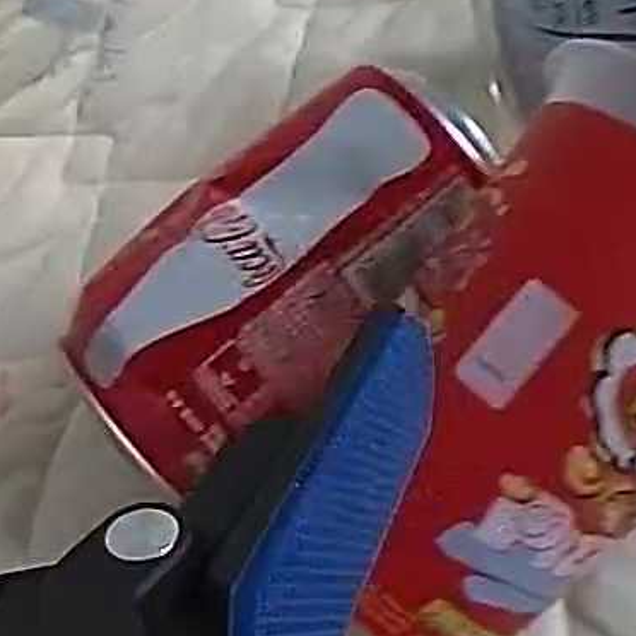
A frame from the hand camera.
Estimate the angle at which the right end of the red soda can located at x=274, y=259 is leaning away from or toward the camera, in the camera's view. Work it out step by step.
Ends: right x=450, y=94; left x=105, y=426
Axis, left to right (right, down, forward): x=0.71, y=-0.69, z=0.10
Result: 6° away from the camera
